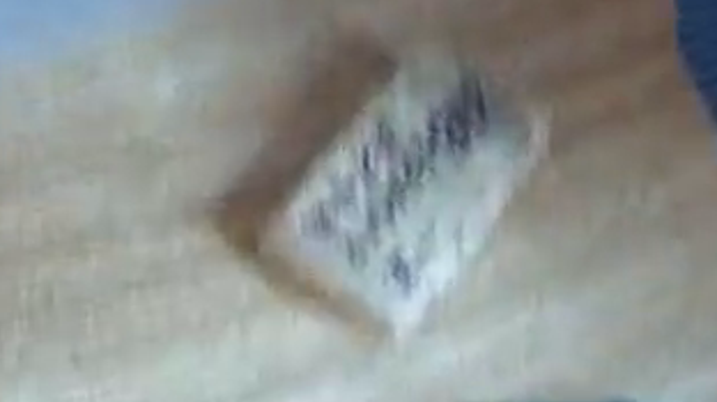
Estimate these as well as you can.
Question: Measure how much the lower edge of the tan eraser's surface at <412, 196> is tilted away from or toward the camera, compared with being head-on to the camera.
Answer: Toward the camera by 18 degrees.

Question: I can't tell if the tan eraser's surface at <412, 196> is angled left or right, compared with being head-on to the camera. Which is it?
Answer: Right.

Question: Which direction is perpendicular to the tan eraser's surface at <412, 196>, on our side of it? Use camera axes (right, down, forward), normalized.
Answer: [0.15, -0.31, -0.94]

